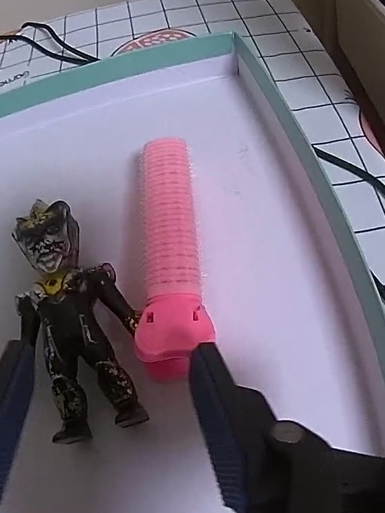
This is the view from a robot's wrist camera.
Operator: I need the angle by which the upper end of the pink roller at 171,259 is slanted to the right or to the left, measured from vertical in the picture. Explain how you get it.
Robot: Ends: upper 166,138; lower 173,379
Result: 2 deg to the left.
